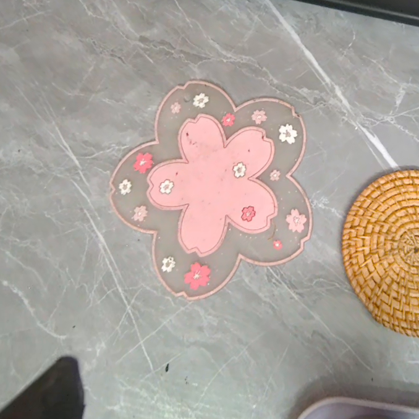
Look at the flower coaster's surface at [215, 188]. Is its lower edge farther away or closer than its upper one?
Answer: Closer
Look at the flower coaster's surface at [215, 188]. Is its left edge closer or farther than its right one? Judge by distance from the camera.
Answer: Farther
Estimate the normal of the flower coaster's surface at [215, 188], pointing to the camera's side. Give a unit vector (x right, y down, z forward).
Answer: x=-0.20, y=-0.15, z=-0.97
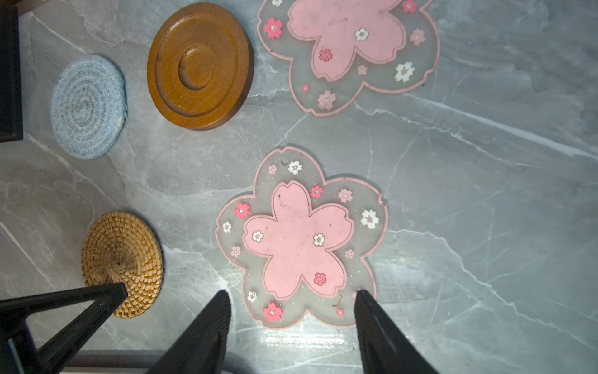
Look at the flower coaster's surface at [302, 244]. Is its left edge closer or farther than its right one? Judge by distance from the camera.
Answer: Farther
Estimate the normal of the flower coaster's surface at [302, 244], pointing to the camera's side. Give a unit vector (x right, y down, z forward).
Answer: x=-0.19, y=0.03, z=-0.98
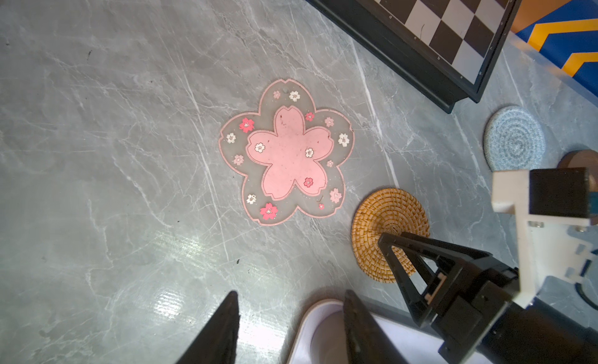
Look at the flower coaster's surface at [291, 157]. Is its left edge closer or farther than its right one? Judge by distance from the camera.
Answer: Closer
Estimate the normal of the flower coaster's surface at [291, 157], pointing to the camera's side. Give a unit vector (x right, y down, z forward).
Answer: x=0.23, y=-0.04, z=-0.97
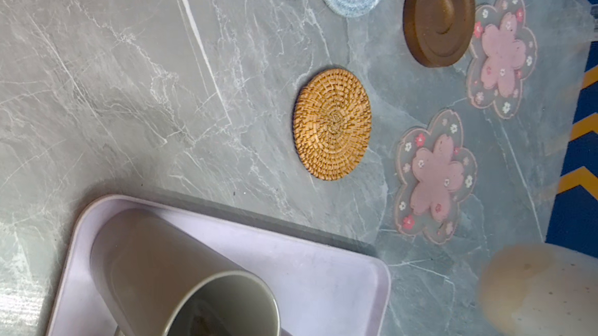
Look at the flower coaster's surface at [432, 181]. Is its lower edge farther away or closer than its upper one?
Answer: Farther away
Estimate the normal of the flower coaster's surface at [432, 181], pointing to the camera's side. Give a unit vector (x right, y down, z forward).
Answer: x=0.75, y=0.15, z=-0.65
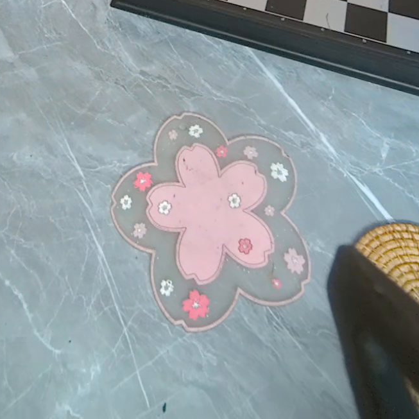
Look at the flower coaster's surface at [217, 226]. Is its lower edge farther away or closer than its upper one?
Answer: Closer
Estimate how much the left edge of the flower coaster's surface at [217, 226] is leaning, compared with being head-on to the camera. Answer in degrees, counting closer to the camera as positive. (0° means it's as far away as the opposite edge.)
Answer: 7
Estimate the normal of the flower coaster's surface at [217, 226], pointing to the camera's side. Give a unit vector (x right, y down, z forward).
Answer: x=0.10, y=-0.28, z=-0.96
